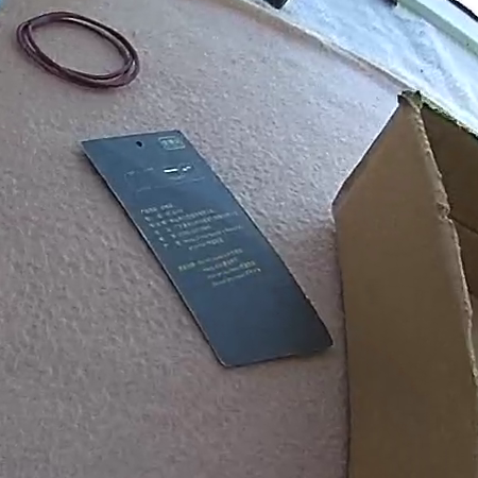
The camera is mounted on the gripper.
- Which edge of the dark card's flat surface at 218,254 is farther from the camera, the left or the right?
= The right edge
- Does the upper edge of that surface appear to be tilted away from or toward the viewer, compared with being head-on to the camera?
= Away from the viewer
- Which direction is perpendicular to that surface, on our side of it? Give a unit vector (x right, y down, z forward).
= x=0.44, y=-0.62, z=-0.65
